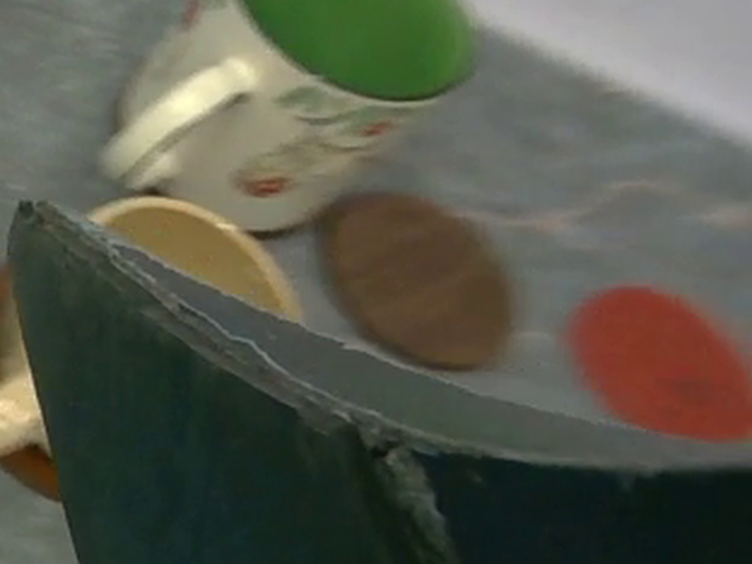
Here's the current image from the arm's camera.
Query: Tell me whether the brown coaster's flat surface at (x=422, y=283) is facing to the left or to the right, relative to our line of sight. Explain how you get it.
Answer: Normal (right, down, forward): (0.53, -0.43, -0.73)
Result: Right
